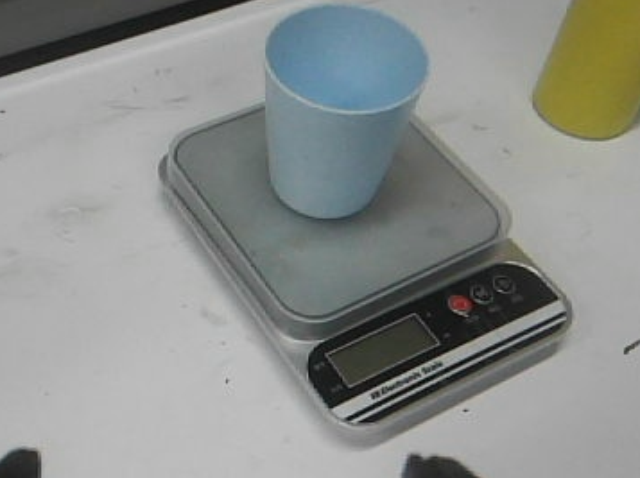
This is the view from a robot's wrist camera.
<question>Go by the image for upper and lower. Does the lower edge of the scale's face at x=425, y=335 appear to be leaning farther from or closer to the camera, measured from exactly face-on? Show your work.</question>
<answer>Normal (right, down, forward): x=0.19, y=-0.58, z=-0.80
Result: closer to the camera</answer>
